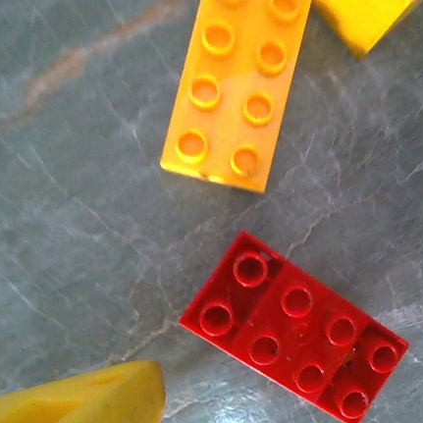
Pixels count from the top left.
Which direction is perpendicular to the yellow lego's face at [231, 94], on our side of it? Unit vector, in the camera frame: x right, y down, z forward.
x=0.00, y=-0.01, z=-1.00
